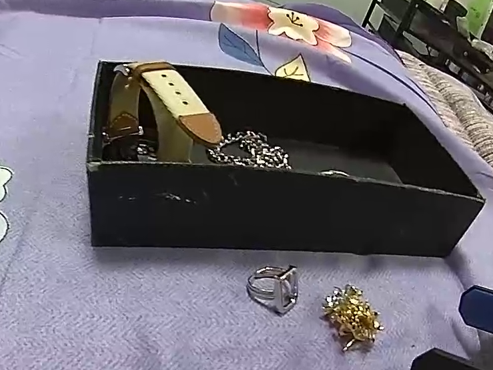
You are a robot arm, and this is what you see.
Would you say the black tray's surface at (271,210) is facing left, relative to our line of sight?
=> nope
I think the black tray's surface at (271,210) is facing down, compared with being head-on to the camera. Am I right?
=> yep
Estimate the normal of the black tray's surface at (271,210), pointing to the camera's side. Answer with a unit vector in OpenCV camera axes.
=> [0.22, 0.62, -0.75]
